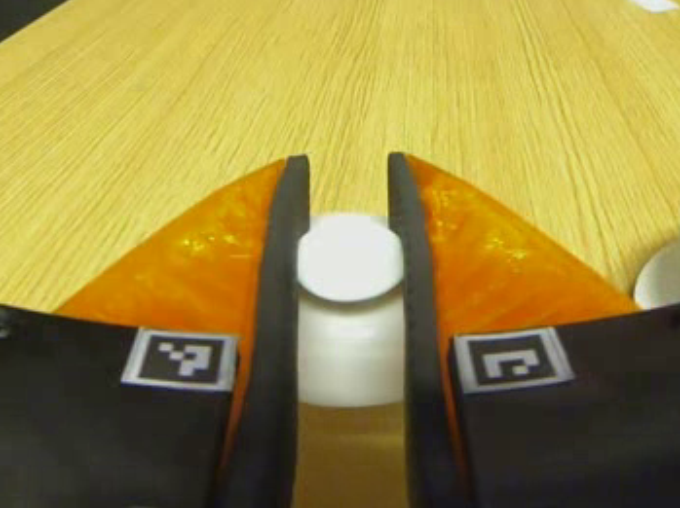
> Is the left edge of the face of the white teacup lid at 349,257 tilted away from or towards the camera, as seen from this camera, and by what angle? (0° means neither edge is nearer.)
Away from the camera by 2°
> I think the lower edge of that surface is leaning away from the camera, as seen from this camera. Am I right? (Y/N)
N
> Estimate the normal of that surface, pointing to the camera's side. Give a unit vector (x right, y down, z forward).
x=-0.03, y=-0.63, z=-0.77
